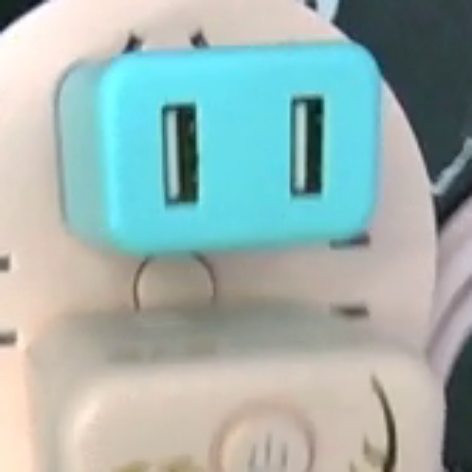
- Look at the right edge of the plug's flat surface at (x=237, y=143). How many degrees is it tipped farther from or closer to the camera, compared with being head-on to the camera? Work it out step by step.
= Normal (right, down, forward): [0.25, 0.02, -0.97]
Result: 14° farther
